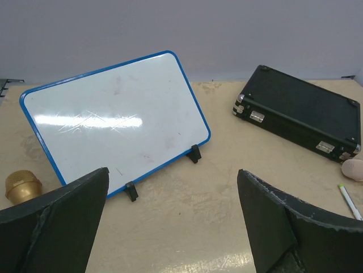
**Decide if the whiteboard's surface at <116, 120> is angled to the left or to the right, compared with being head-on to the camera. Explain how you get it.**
Normal (right, down, forward): [0.43, -0.13, -0.89]
Result: right

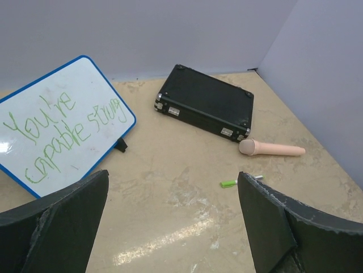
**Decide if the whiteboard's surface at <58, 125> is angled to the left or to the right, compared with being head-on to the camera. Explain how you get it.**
Normal (right, down, forward): [0.73, -0.18, -0.67]
Result: right

